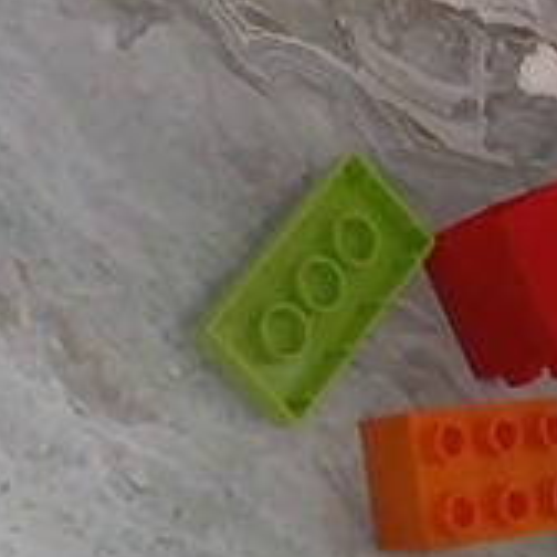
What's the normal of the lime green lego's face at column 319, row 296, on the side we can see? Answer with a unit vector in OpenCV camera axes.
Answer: x=0.53, y=-0.20, z=-0.83
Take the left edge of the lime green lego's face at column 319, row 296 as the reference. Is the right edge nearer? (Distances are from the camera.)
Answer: No
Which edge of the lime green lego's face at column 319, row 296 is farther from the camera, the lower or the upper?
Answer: Upper
